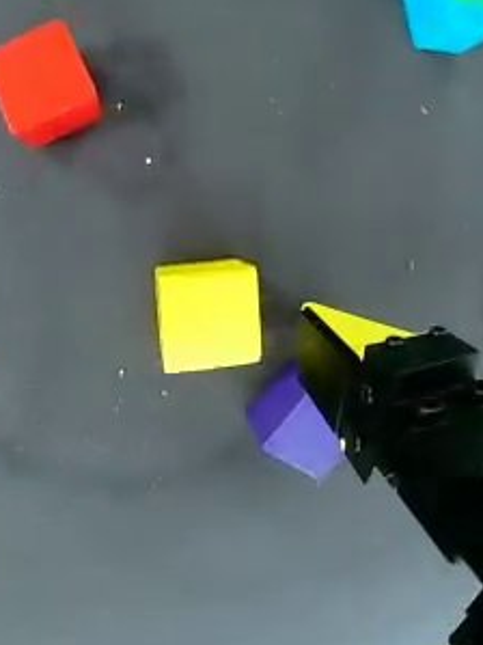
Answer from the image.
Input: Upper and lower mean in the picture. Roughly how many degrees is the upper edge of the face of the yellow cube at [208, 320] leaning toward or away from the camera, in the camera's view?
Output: 14° toward.
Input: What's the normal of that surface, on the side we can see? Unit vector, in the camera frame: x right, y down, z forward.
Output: (0.20, 0.24, -0.95)
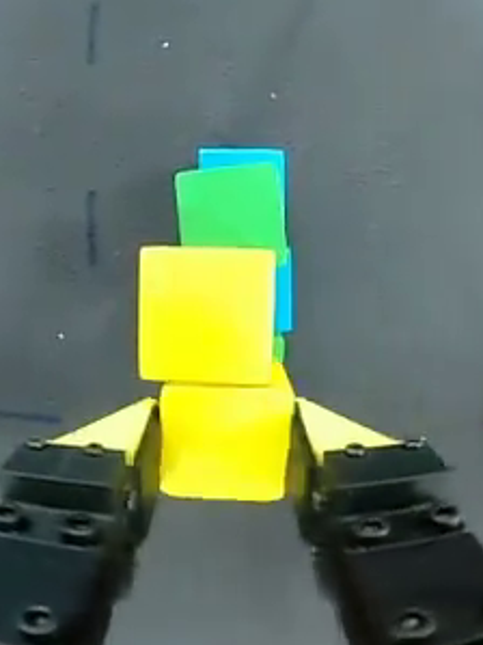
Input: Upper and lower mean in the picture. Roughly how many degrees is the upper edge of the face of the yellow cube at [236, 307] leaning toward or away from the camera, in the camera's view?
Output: 9° toward.
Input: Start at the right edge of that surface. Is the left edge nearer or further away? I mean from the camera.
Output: Further away.
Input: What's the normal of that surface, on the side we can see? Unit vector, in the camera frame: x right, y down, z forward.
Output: (-0.14, 0.19, -0.97)
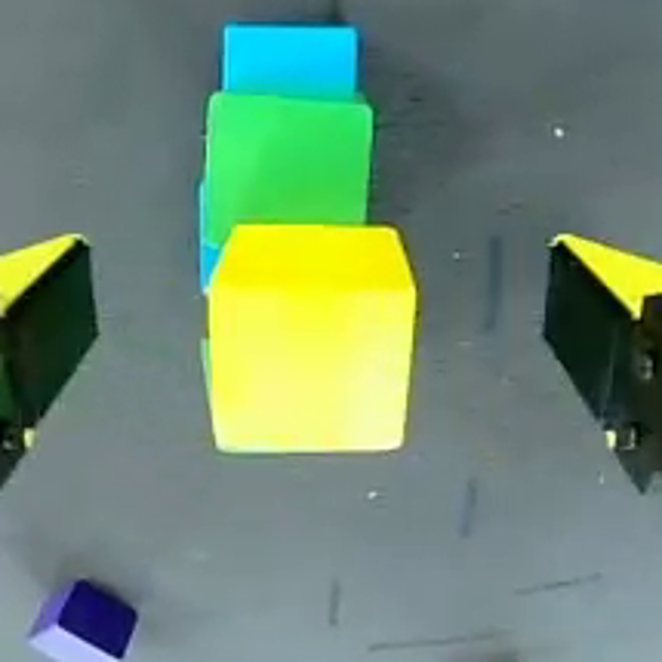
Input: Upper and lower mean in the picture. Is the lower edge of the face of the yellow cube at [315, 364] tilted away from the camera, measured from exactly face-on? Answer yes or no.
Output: Yes.
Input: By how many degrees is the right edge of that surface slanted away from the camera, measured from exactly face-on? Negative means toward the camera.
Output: -2
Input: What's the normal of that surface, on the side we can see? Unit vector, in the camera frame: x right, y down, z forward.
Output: (0.00, 0.45, -0.89)
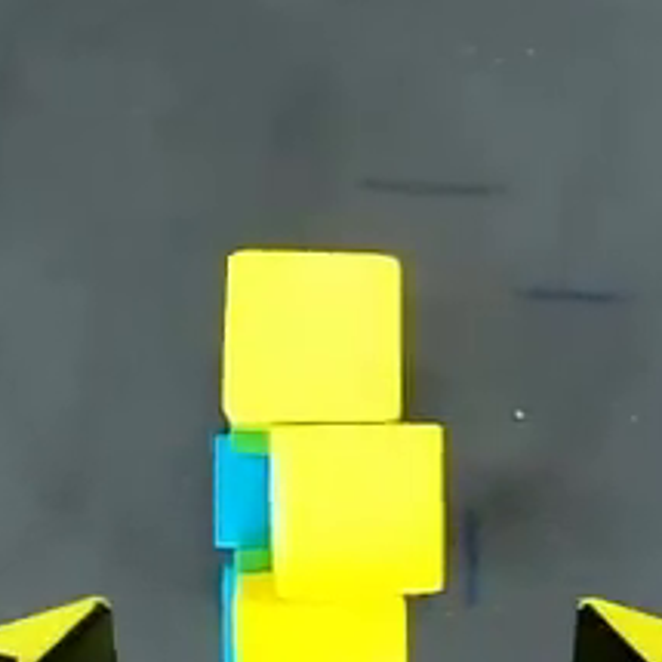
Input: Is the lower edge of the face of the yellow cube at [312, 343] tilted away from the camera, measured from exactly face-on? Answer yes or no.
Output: No.
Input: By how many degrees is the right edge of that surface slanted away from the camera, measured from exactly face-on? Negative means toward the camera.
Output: 3
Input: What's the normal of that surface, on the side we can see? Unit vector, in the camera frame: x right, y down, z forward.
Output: (0.08, -0.18, -0.98)
